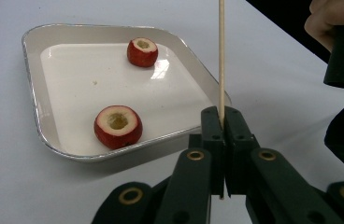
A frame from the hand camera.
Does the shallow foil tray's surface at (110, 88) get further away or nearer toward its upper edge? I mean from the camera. Further away
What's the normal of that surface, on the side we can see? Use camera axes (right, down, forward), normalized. x=0.23, y=-0.65, z=-0.73
